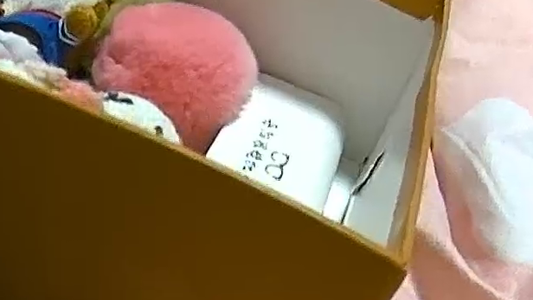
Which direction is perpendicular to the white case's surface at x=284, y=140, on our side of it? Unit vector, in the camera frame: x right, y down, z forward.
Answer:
(0.36, -0.73, -0.59)
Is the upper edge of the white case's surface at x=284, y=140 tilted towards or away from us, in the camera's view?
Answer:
away from us
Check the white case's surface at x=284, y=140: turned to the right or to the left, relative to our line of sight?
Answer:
to the right
